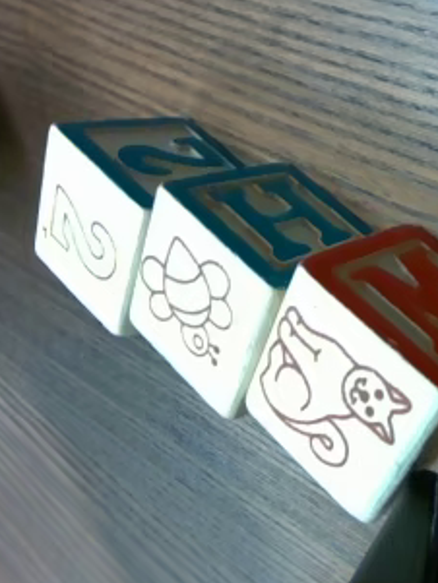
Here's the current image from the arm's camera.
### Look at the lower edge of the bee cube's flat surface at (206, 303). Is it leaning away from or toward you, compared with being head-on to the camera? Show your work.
Normal (right, down, forward): (-0.76, 0.23, -0.61)
Result: Away.

